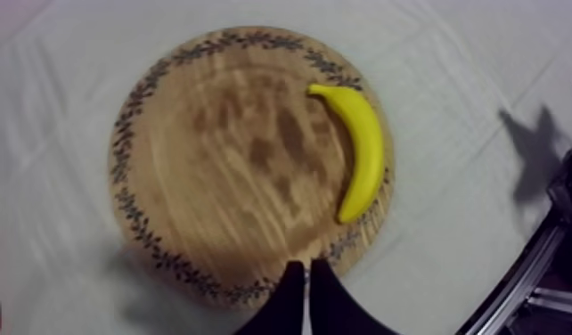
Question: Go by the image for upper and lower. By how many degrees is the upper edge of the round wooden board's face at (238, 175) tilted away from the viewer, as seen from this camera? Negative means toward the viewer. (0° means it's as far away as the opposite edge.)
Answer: 10

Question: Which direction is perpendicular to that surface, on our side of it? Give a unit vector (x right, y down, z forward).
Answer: (0.04, -0.19, -0.98)

